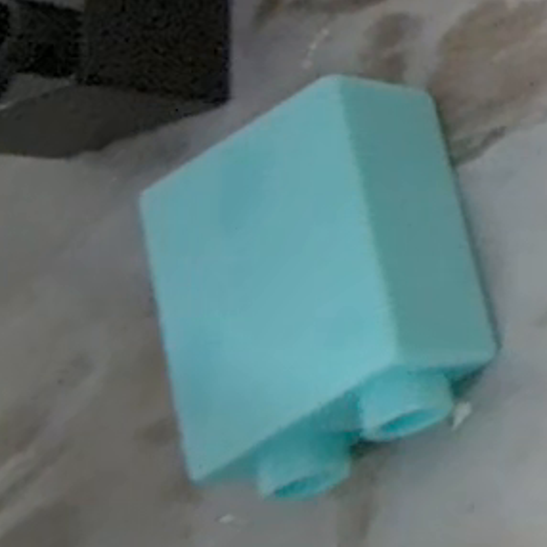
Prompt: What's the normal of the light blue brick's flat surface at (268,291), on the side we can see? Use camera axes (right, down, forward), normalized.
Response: (-0.78, -0.09, -0.63)

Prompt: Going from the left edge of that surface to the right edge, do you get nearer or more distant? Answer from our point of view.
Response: nearer

